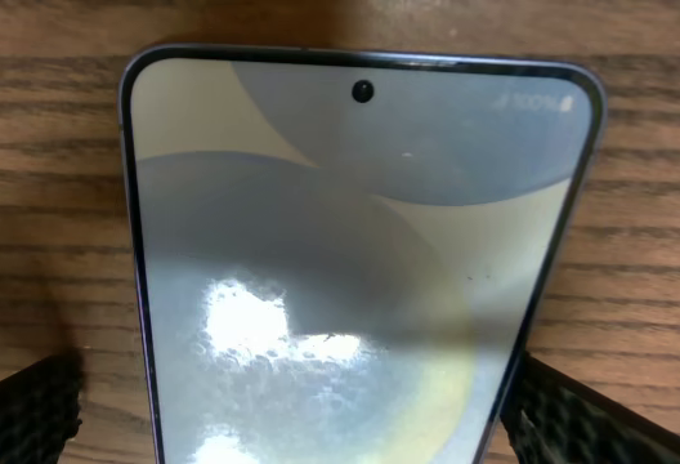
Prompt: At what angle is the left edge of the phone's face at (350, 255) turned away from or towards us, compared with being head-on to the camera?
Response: Towards by 7 deg

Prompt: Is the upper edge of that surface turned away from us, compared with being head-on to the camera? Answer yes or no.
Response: No

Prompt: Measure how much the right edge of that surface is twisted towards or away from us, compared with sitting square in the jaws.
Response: Towards by 2 deg

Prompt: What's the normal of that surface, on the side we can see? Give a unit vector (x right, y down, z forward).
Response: (0.09, 0.41, -0.91)

